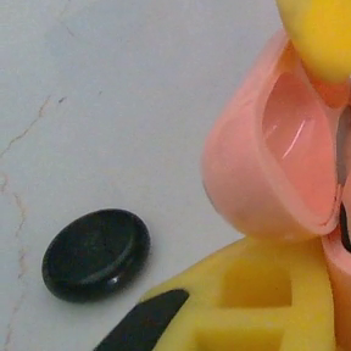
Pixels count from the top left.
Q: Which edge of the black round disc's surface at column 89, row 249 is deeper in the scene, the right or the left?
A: Left
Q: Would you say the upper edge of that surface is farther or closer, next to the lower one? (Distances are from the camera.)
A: Farther
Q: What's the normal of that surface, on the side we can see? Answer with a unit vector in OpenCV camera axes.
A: [-0.16, -0.62, -0.76]
